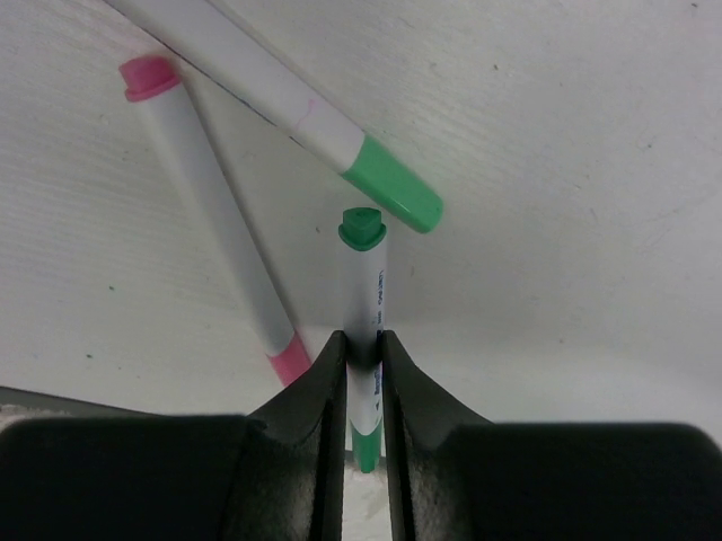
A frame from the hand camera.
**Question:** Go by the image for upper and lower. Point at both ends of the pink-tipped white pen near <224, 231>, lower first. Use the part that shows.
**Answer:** <299, 378> and <137, 58>

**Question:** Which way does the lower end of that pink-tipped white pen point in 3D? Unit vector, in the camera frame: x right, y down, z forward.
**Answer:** x=0.23, y=0.76, z=0.61

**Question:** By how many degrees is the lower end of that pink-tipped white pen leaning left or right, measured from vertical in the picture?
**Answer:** 27° right

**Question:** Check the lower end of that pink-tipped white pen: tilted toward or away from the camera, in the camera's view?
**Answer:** Away

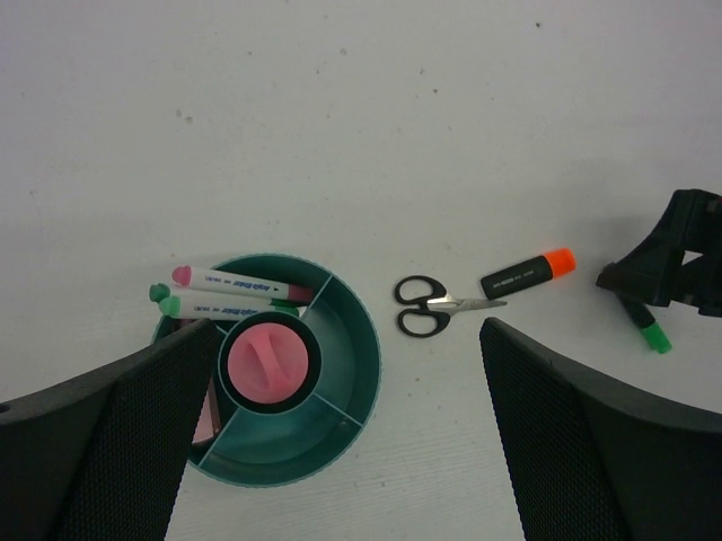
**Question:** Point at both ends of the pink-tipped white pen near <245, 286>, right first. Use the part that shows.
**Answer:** <313, 295> and <171, 275>

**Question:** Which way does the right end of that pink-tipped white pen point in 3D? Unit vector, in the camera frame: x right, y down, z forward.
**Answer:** x=0.57, y=0.14, z=0.81

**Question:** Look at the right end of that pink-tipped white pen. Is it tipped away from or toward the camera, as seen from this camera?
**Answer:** Away

